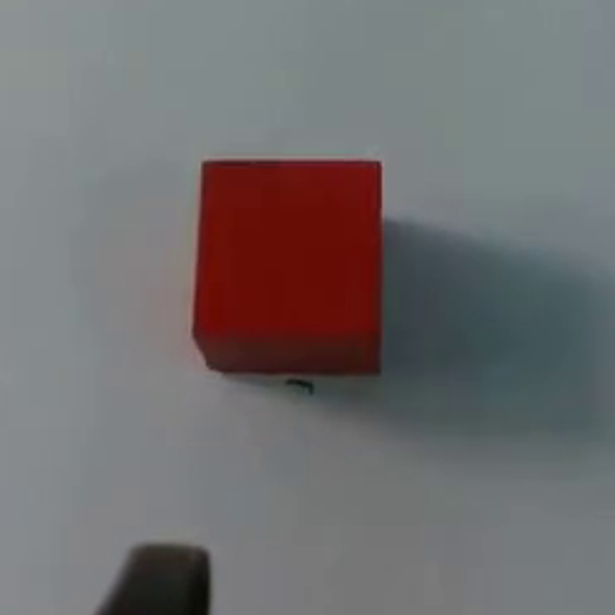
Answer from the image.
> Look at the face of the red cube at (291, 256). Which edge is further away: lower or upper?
upper
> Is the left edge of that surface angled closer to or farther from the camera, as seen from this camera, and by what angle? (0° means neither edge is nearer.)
farther by 5 degrees
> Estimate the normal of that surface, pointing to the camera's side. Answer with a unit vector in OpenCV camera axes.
x=-0.07, y=-0.26, z=-0.96
